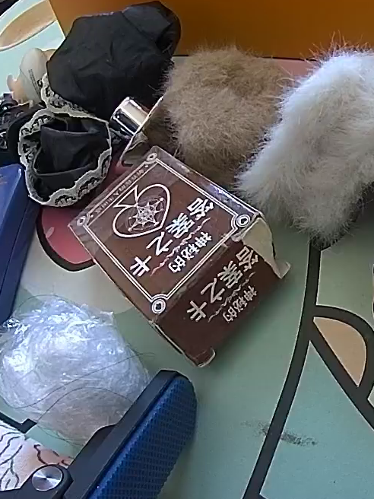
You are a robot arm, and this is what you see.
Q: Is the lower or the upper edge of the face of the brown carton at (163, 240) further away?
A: upper
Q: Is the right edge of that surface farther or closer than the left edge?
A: closer
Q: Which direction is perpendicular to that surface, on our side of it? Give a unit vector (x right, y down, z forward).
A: (-0.41, -0.55, -0.73)
